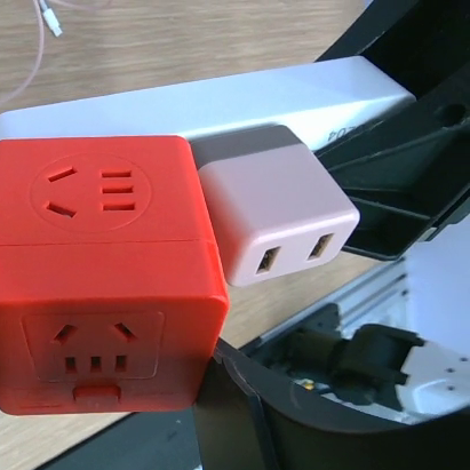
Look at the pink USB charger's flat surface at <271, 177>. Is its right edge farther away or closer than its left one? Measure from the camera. farther away
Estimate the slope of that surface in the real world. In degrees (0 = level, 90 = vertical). 51 degrees
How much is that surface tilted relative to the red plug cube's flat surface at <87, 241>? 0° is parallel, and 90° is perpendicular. 2 degrees
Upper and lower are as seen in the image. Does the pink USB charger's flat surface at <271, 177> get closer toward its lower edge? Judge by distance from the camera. yes
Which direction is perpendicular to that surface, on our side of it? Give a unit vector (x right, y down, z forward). x=0.20, y=-0.64, z=-0.74
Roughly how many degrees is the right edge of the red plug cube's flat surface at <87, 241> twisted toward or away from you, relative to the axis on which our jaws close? toward by 1 degree
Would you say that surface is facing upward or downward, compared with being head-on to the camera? up
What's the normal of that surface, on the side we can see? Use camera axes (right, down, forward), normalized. x=0.21, y=-0.67, z=-0.71
